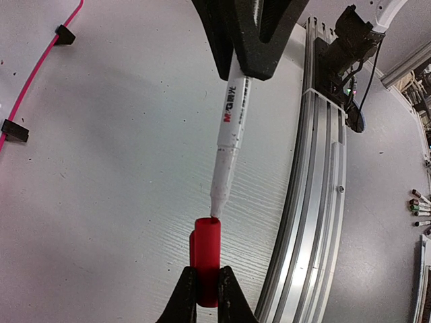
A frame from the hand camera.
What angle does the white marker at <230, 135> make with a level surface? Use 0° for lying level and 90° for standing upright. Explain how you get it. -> Ends: lower <215, 217>; upper <243, 53>
Axis, upper to lower (right, down, forward): (-0.17, 0.98, 0.04)
Up: (0.33, -0.35, -0.88)
Result: 26 degrees
